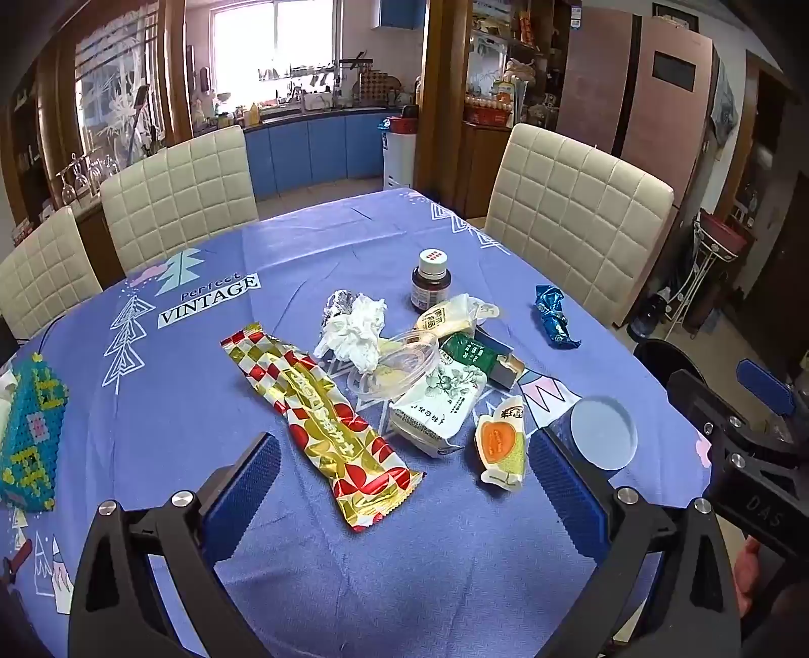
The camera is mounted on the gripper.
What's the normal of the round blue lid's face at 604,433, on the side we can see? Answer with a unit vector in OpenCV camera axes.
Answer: x=0.08, y=-0.71, z=-0.70
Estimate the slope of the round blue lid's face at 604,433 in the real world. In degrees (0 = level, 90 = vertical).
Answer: 3°
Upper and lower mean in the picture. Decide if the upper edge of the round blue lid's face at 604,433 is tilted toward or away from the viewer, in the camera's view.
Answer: away
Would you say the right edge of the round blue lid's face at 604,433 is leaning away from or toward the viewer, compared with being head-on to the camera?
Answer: away
